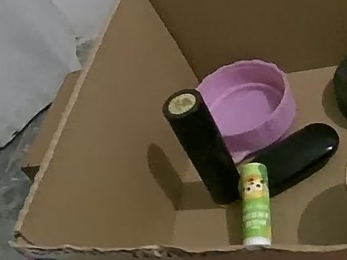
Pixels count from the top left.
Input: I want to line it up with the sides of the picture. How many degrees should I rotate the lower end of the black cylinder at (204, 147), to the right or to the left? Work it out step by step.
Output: Ends: lower (232, 202); upper (174, 93)
Result: Turn it 28° left.
